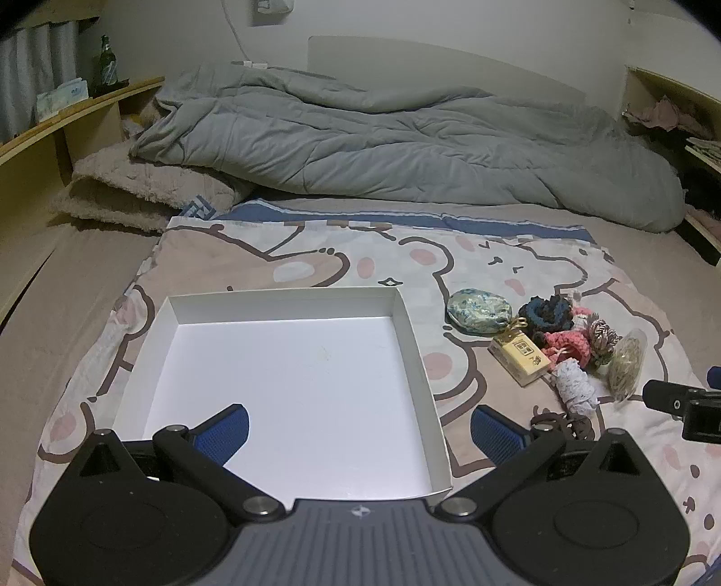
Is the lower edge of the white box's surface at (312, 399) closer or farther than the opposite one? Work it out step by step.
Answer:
Normal (right, down, forward): [0.05, -0.76, -0.65]
Result: Closer
